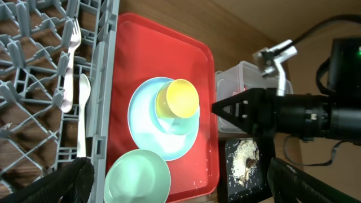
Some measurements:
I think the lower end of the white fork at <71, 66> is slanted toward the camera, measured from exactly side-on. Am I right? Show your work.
Ends: lower <65, 112>; upper <77, 19>
Axis, upper to lower (right, down, forward): (-0.03, 0.99, -0.16)
Result: yes
